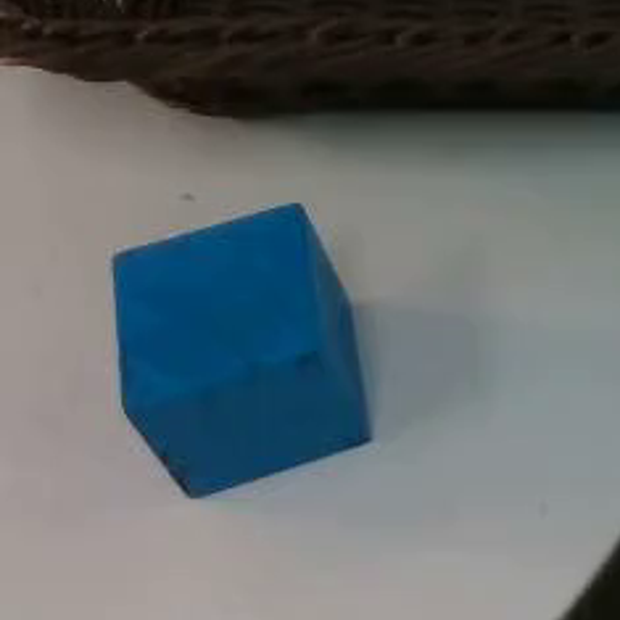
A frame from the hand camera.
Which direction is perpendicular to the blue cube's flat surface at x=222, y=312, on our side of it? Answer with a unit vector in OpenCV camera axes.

(-0.25, -0.52, -0.82)

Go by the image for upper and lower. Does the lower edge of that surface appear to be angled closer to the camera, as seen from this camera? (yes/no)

Yes.

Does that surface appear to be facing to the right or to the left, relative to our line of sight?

To the left.

